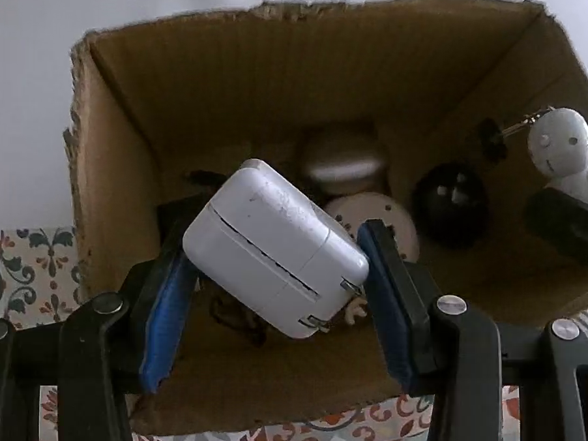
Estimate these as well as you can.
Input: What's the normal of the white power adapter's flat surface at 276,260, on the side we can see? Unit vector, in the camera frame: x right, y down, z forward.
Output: x=0.00, y=0.28, z=-0.96
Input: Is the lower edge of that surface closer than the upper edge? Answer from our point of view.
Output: no
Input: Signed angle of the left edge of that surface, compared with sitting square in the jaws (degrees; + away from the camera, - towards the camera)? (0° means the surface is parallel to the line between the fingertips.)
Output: 3
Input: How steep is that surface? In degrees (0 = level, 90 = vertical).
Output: 25°
